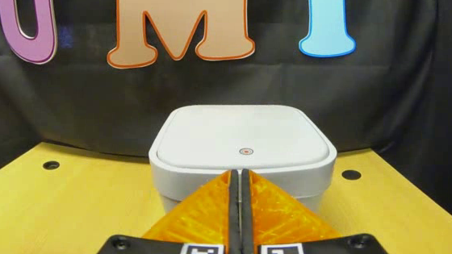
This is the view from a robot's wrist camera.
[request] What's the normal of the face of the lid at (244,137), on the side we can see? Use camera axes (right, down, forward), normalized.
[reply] (-0.01, -0.90, -0.44)
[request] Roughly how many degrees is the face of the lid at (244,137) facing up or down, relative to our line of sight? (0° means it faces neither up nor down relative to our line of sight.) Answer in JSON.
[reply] {"direction": "up", "degrees": 62}
